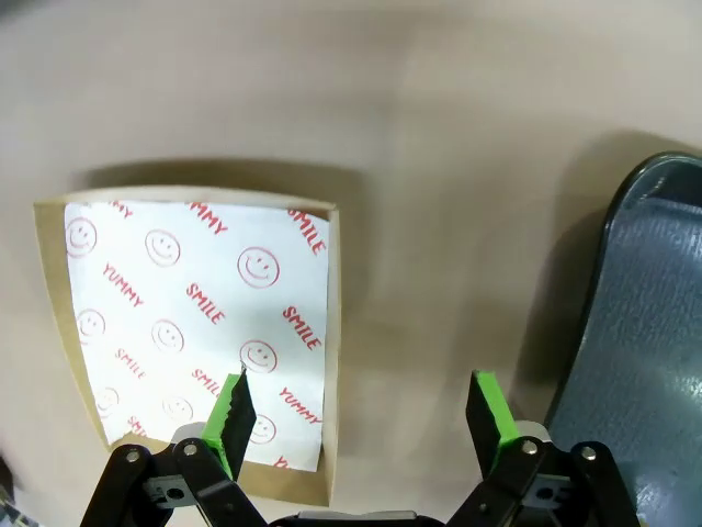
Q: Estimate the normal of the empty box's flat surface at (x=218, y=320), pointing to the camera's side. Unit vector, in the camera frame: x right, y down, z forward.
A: [-0.10, 0.33, -0.94]
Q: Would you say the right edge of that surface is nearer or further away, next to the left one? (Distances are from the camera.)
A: Nearer
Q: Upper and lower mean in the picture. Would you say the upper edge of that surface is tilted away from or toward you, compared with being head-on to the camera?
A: Toward
